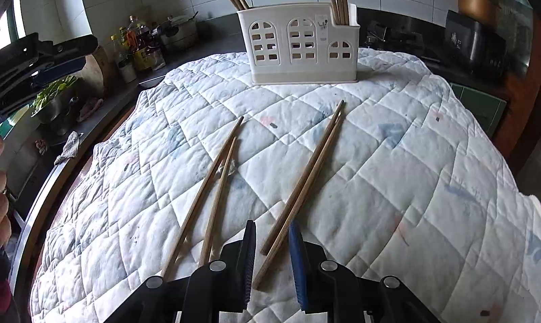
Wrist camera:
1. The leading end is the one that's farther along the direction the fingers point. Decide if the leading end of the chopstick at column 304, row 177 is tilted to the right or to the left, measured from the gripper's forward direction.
To the right
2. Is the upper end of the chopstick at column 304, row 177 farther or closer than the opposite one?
Farther
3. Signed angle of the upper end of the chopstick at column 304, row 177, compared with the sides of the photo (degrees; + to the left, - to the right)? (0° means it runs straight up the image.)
-28
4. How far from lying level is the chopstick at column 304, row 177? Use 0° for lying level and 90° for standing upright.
1 degree
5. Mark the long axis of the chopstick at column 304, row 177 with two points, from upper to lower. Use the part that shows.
column 342, row 100 and column 261, row 253
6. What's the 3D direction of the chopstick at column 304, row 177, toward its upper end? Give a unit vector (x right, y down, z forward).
x=0.47, y=-0.66, z=0.59
